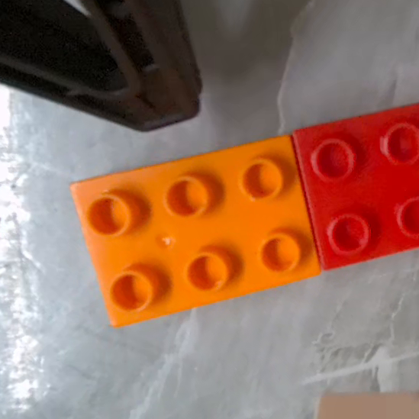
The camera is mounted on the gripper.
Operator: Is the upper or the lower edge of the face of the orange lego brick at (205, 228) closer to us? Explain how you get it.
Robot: Normal (right, down, forward): [-0.19, 0.16, -0.97]
Result: The upper edge.
